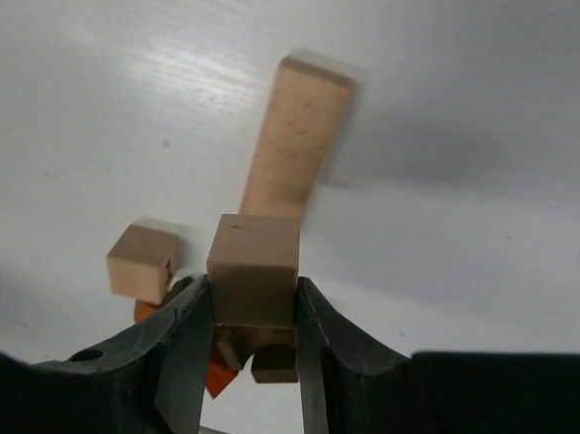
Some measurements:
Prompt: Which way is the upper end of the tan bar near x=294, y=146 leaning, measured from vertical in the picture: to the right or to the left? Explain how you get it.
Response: Ends: upper x=321, y=63; lower x=269, y=223
Result: Right

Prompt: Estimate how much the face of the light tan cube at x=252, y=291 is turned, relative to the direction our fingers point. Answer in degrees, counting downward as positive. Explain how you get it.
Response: Normal (right, down, forward): (-0.07, 0.54, -0.84)
Fingers: (-0.03, -0.73, 0.68)
Result: -14

